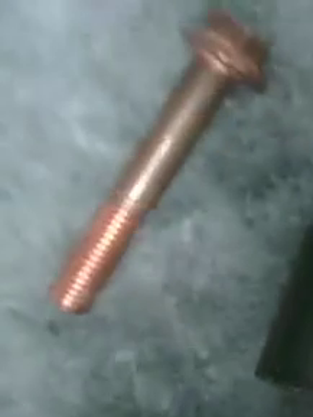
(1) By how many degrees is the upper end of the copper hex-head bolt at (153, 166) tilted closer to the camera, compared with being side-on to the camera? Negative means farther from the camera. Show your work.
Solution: Ends: upper (244, 25); lower (61, 309)
Axis, lower to upper (right, down, forward): x=0.52, y=-0.84, z=-0.13
Result: 5
